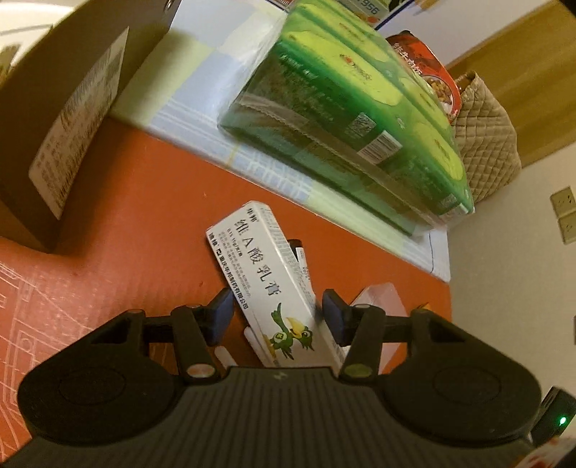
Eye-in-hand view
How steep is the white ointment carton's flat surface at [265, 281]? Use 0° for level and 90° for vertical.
54°

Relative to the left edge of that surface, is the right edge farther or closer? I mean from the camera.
Closer

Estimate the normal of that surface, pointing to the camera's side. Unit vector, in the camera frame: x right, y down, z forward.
x=-0.33, y=-0.13, z=-0.94

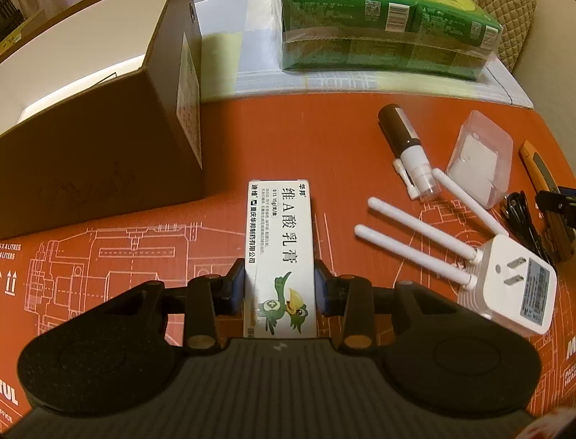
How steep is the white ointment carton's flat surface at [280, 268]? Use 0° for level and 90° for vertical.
3°

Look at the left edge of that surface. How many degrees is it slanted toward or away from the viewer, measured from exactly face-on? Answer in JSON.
{"direction": "none", "degrees": 0}

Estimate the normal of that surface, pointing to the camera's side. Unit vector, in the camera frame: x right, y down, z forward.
x=0.03, y=-0.42, z=-0.91

